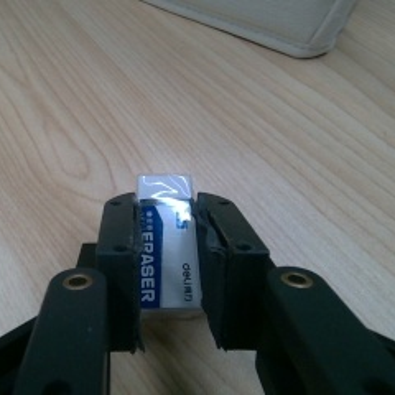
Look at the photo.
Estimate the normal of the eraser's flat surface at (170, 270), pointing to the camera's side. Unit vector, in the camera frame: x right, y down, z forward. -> (0.10, -0.29, -0.95)
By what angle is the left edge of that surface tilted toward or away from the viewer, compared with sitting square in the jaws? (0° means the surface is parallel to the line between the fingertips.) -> Away from the viewer by 4 degrees.
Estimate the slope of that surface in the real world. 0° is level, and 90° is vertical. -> 14 degrees.
